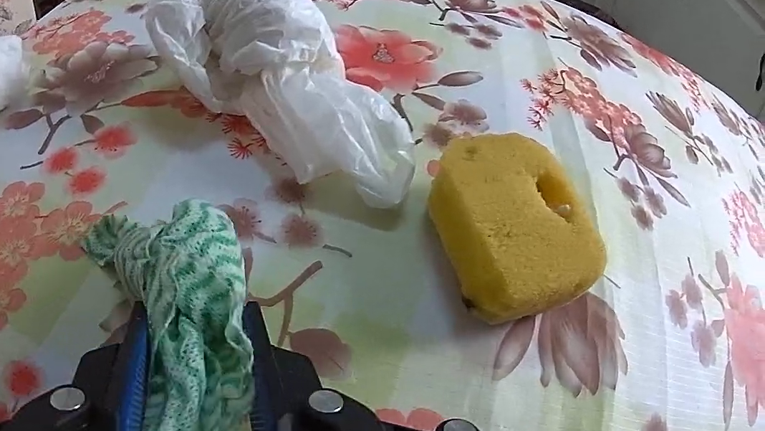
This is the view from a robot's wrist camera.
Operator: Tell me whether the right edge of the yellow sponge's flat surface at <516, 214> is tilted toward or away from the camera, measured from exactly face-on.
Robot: away from the camera
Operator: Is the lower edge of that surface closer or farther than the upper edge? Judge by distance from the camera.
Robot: closer
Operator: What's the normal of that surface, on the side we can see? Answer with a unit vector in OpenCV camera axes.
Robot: (0.14, -0.62, -0.78)
